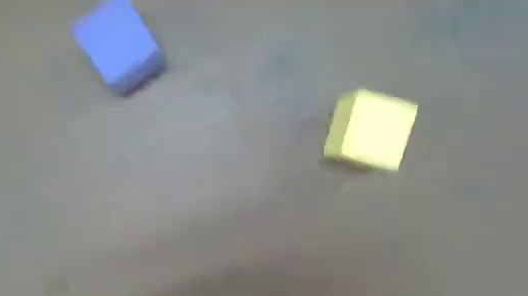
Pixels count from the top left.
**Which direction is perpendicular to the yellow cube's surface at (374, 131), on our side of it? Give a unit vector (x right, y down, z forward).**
[0.14, -0.01, -0.99]

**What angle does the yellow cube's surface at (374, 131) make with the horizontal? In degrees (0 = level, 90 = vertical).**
2°

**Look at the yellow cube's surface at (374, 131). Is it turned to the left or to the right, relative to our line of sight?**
right

